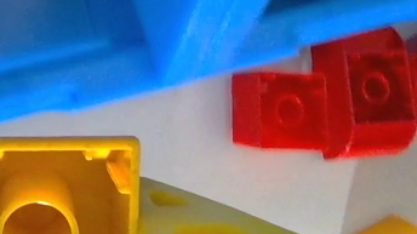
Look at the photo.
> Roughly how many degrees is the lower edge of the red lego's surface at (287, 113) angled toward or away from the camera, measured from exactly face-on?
Toward the camera by 2 degrees
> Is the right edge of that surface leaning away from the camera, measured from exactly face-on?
Yep
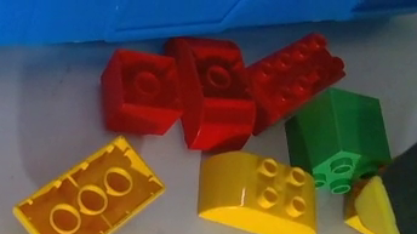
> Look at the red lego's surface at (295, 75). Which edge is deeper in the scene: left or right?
The right edge
